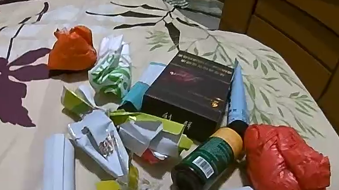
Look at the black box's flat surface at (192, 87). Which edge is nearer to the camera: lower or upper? The lower edge
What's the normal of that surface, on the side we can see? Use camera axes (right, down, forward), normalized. (0.18, -0.80, -0.58)
